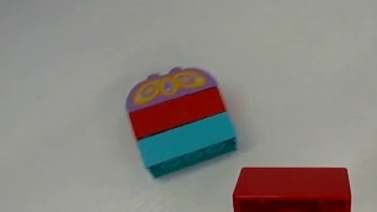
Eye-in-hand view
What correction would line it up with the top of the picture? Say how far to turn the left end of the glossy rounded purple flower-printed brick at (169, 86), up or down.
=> turn it up by 18 degrees
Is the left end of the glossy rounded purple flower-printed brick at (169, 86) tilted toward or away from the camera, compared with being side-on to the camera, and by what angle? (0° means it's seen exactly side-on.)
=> toward by 1 degree
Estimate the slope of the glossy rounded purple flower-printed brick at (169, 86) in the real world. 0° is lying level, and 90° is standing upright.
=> 0 degrees
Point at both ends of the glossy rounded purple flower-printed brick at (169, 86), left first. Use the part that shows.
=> (124, 101) and (213, 72)
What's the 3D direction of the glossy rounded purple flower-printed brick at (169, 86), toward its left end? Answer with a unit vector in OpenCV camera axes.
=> x=-0.94, y=0.34, z=-0.04
